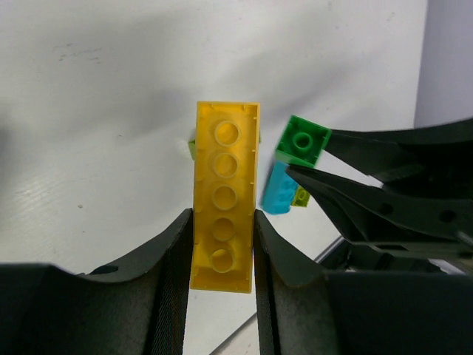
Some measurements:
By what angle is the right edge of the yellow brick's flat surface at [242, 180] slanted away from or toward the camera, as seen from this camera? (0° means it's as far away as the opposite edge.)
3 degrees toward the camera
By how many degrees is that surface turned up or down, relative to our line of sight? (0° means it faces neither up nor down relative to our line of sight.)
5 degrees down
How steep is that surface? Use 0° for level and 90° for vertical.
45 degrees
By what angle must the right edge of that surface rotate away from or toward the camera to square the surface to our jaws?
Turn it 4 degrees away from the camera
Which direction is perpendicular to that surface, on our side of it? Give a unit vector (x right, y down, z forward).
(-0.07, 0.08, -0.99)
